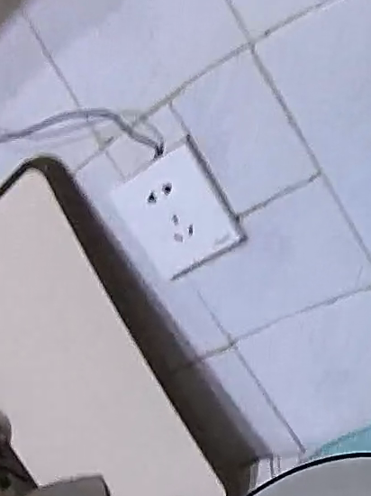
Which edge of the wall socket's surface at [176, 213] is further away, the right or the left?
The left edge
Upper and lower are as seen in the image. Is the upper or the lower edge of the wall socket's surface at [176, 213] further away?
The lower edge
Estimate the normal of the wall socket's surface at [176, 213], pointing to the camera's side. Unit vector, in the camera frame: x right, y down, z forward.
x=-0.47, y=0.42, z=-0.77
